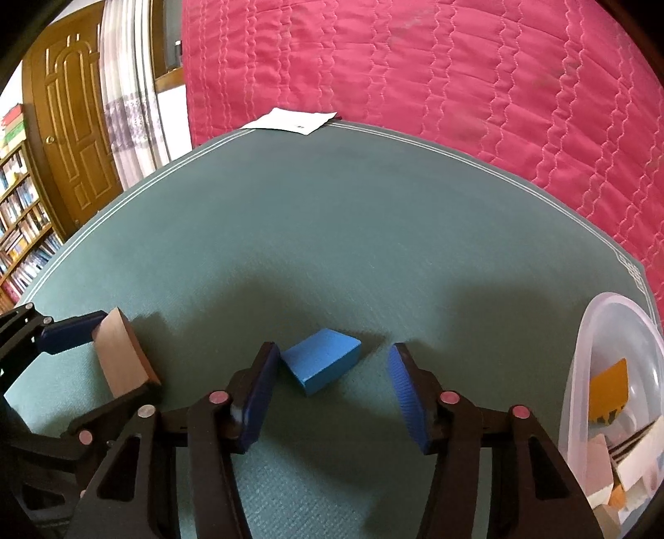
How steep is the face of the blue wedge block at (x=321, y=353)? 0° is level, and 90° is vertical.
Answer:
17°.
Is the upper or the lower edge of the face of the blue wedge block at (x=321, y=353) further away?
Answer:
The upper edge.
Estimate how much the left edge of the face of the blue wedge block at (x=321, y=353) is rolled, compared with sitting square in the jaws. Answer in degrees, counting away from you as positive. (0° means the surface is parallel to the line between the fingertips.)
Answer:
9
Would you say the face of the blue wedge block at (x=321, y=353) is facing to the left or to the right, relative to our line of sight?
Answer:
To the left.
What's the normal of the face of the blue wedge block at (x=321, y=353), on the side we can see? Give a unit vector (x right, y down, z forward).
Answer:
x=-0.16, y=-0.82, z=-0.55
